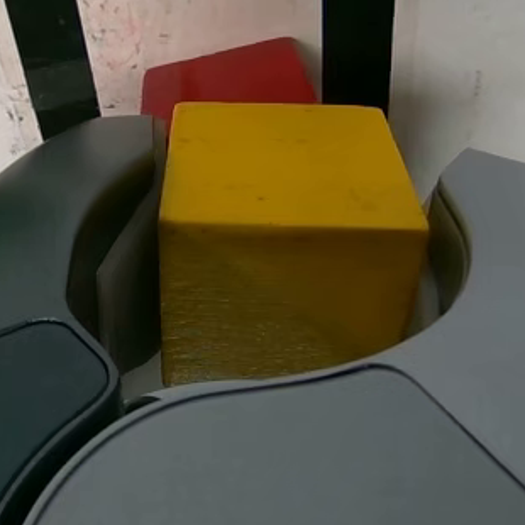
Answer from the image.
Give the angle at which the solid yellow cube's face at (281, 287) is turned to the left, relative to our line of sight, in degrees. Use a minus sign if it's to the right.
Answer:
-4
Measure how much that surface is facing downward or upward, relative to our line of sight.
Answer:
36° down.
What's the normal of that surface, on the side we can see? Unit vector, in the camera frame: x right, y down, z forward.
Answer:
(0.03, 0.56, -0.82)
